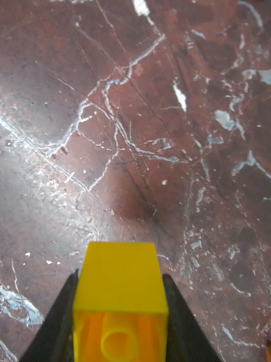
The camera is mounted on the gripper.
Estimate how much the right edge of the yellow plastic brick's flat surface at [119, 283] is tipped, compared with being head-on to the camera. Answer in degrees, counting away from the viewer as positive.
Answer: 4
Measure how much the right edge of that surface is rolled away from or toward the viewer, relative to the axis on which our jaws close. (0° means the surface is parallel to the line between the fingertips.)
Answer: 2° away
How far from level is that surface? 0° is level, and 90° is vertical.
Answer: 88°
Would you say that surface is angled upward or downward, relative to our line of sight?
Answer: up
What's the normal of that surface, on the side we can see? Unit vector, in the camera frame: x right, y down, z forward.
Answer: (0.06, -0.96, -0.29)
